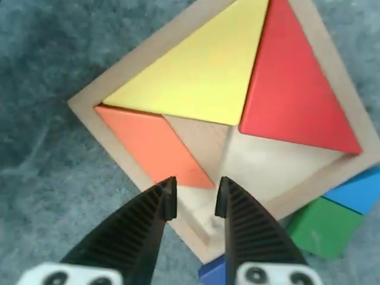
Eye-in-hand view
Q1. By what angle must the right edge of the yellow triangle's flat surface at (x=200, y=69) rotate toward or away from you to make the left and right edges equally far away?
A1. turn it toward me by 3 deg

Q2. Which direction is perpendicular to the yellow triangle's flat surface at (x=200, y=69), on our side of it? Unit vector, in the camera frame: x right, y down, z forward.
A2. x=0.01, y=0.28, z=-0.96

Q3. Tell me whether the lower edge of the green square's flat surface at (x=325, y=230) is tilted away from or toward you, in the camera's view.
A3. away from me

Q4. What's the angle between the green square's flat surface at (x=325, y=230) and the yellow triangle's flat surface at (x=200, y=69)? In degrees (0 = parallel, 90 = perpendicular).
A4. 3 deg

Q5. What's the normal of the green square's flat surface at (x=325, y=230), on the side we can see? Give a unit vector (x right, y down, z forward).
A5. x=0.07, y=0.28, z=-0.96

